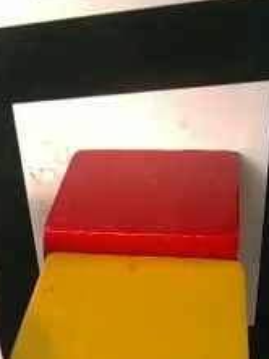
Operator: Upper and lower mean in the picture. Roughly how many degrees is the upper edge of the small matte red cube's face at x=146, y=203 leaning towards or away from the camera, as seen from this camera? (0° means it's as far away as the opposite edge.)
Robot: away by 60 deg
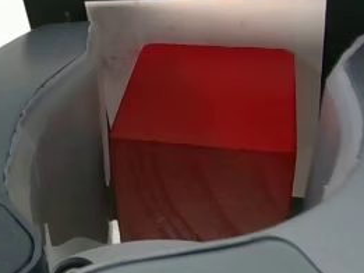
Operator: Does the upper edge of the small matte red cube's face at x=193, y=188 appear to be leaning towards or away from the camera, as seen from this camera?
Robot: towards
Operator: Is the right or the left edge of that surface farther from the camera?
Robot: left
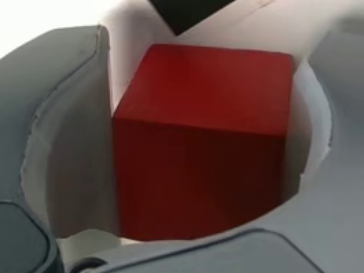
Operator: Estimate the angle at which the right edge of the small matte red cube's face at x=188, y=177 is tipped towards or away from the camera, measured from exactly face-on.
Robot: towards by 12 deg
